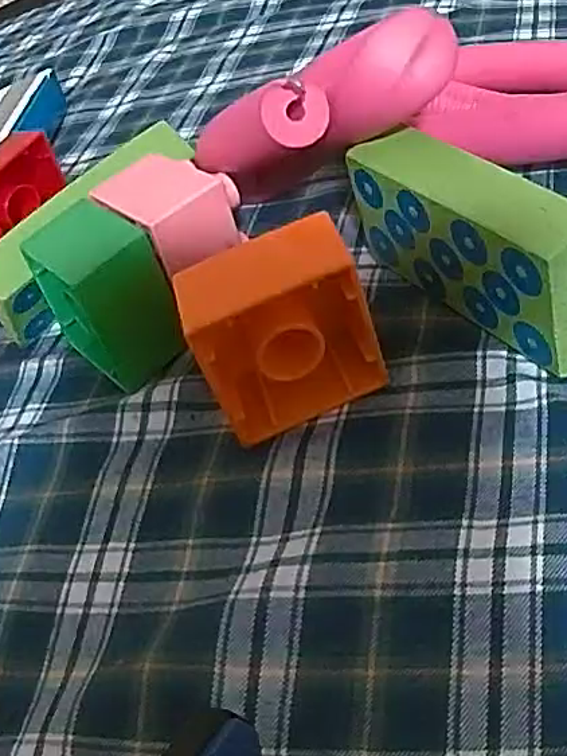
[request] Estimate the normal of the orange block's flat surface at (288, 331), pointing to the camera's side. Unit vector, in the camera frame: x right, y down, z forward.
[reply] [0.24, 0.62, -0.74]
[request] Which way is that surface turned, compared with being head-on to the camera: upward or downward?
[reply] down
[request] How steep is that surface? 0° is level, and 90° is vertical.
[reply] 89 degrees
